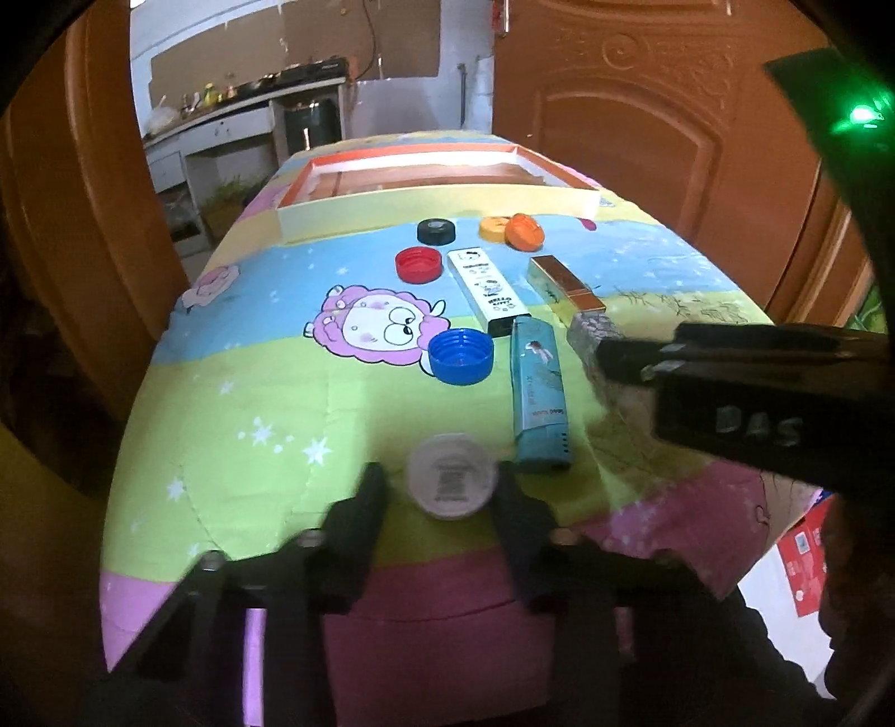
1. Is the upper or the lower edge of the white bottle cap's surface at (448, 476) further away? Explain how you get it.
Normal (right, down, forward): [-0.05, -0.57, -0.82]
Result: Upper
